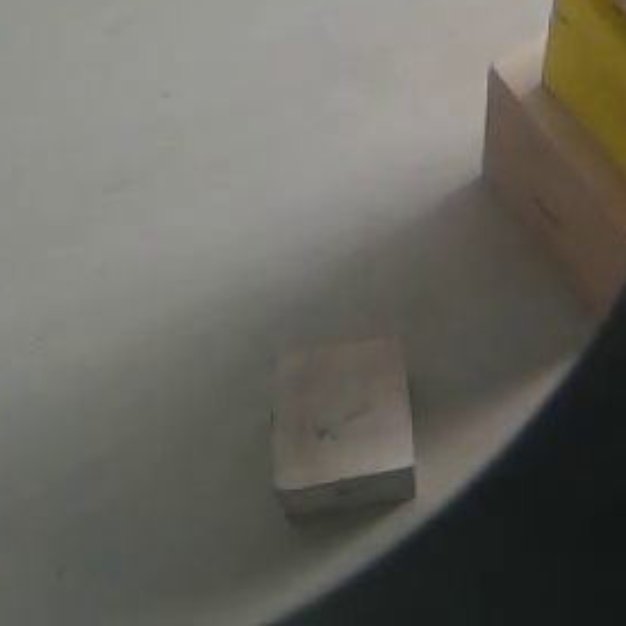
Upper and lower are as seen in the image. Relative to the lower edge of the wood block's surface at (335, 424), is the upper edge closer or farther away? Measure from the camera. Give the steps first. Normal (right, down, forward): x=-0.12, y=-0.35, z=-0.93
Result: Farther away
